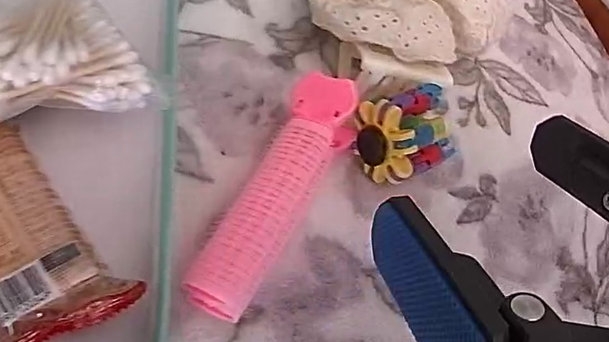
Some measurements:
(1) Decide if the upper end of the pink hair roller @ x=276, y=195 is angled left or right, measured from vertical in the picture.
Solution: Right
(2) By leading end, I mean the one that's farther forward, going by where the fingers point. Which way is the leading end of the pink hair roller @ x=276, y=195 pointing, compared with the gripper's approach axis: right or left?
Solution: Right
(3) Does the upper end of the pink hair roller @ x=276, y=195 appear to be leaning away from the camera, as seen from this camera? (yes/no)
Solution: Yes
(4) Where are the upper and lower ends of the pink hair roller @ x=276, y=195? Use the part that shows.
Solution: x=340, y=75 and x=205, y=311
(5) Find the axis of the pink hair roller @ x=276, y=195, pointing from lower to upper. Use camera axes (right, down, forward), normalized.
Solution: (0.39, -0.74, 0.56)
